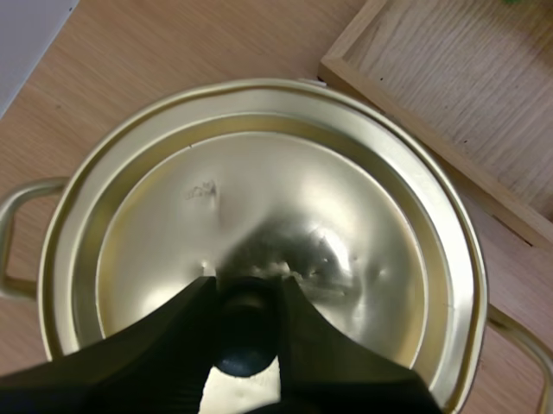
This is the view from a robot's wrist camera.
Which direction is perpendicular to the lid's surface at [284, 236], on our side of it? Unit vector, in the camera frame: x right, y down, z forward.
x=-0.07, y=0.07, z=-0.99
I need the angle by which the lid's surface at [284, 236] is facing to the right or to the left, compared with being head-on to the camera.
left by 3°
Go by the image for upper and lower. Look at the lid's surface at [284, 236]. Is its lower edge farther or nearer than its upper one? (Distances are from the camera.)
farther
